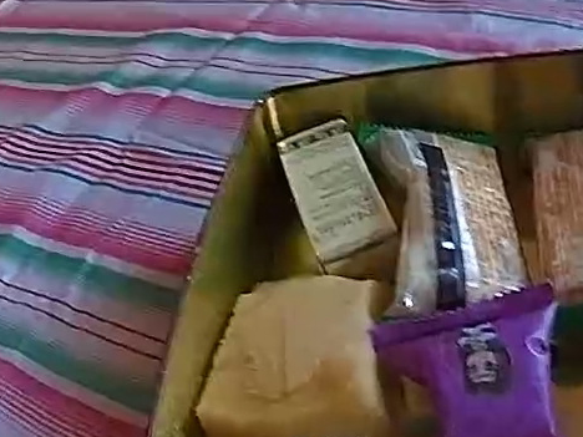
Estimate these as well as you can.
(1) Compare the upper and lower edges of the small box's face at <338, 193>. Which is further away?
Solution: The upper edge
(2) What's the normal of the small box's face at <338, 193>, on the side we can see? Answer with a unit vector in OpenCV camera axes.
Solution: [-0.28, -0.70, -0.66]
